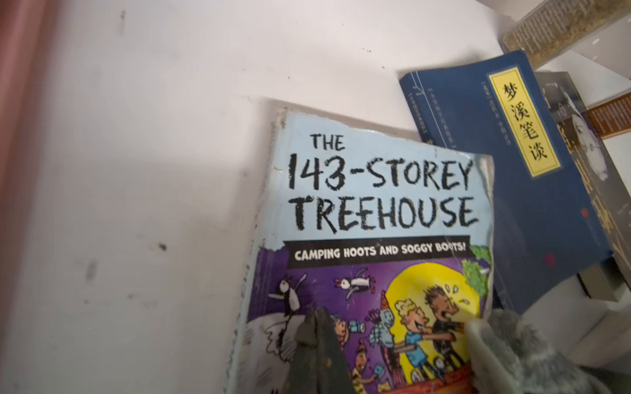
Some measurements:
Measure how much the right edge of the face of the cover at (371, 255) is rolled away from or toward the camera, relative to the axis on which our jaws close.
15 deg away from the camera
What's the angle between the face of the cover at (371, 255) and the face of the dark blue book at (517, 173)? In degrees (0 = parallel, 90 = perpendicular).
1 deg
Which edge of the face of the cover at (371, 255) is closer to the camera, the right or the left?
the left edge
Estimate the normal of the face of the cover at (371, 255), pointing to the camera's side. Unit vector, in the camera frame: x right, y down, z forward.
[0.26, -0.15, -0.95]
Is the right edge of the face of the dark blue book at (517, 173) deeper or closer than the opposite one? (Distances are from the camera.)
deeper
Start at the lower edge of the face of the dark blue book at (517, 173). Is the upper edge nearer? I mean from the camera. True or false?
false
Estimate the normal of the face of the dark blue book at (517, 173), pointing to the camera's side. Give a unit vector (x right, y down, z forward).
[0.26, -0.17, -0.95]
